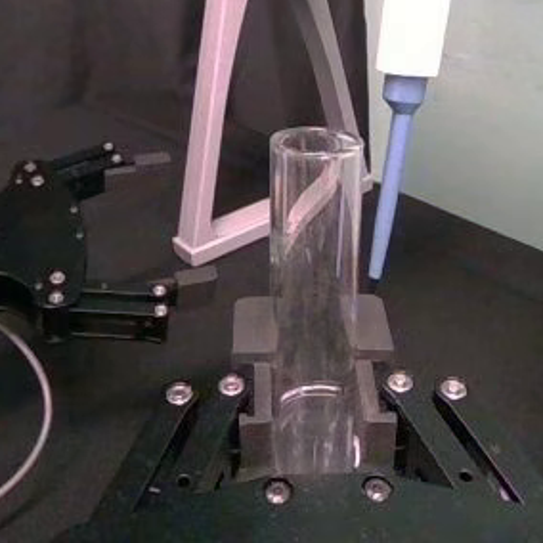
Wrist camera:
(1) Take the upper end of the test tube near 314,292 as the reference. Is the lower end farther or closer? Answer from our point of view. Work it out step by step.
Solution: Ends: lower 311,474; upper 318,128
Axis, upper to lower (right, down, forward): x=-0.01, y=0.91, z=0.41
Result: Farther
